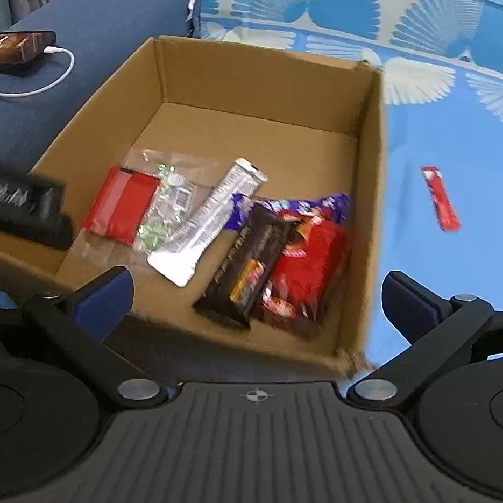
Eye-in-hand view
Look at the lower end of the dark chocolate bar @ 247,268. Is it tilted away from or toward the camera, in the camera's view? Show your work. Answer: Ends: lower 216,323; upper 277,212
Axis, upper to lower (right, down, forward): (-0.45, 0.81, -0.38)
Result: toward
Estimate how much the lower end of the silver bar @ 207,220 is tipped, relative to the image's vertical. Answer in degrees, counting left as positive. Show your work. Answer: Ends: lower 164,277; upper 251,163
Result: 37
